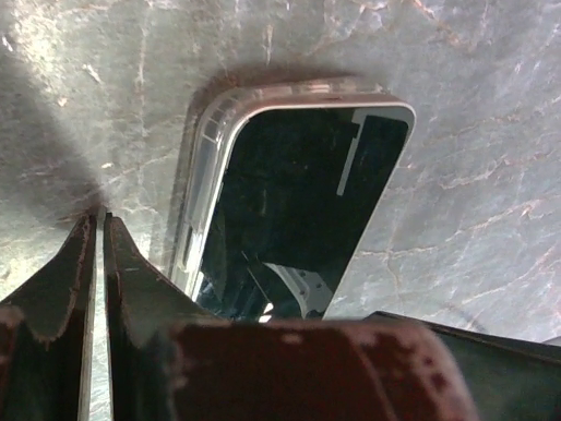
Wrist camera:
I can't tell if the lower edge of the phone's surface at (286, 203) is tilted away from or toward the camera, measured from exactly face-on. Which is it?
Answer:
away
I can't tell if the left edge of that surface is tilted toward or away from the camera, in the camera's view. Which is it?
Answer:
toward
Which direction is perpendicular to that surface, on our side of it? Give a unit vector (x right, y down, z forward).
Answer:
(0.54, 0.54, -0.64)
